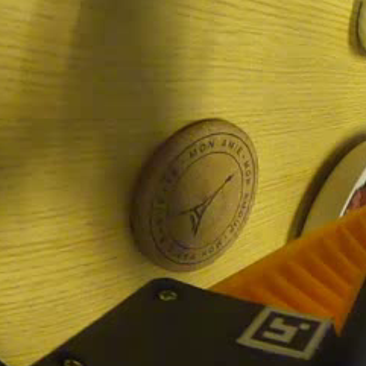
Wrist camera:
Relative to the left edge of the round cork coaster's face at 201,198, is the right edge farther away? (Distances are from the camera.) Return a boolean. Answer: true
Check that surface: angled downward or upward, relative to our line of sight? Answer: downward
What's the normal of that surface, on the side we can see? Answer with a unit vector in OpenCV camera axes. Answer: (0.71, 0.29, -0.64)
